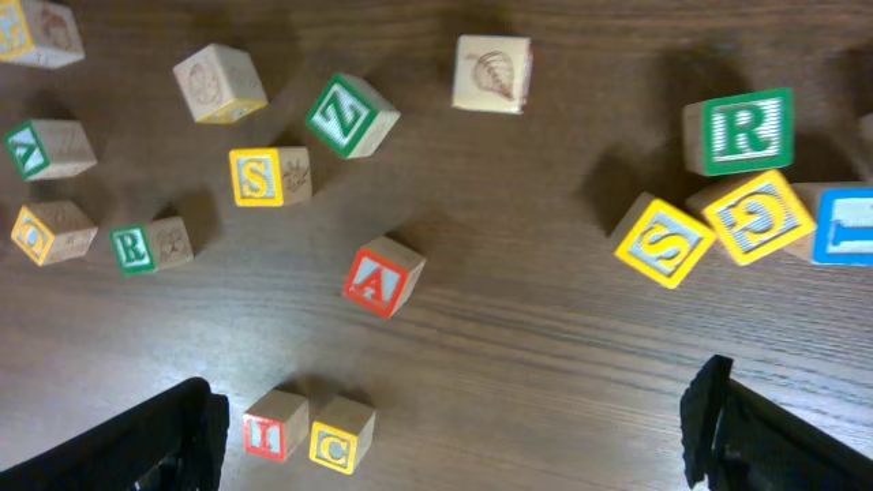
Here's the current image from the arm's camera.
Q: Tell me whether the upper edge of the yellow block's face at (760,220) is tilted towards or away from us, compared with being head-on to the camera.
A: Towards.
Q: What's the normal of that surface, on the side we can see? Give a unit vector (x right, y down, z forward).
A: (-0.26, 0.26, -0.93)
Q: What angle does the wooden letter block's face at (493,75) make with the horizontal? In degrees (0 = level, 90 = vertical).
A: 2 degrees.
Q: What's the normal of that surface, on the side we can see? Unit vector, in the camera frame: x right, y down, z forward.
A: (-0.26, 0.26, -0.93)
